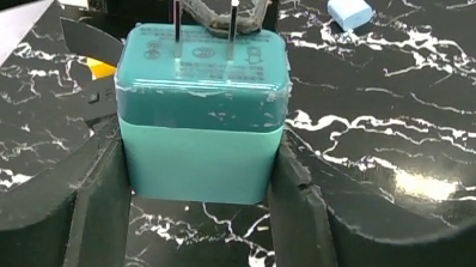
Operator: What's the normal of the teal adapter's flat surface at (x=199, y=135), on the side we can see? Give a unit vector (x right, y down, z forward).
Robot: [-0.02, 0.72, -0.69]
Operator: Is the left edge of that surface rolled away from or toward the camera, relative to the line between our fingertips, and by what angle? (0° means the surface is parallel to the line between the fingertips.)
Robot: away from the camera by 3 deg
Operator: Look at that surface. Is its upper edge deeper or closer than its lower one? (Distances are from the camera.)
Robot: closer
